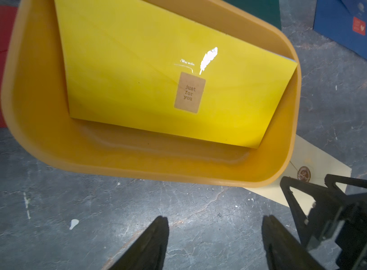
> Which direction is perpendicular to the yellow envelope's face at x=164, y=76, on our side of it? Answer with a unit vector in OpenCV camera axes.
x=0.02, y=0.42, z=-0.91
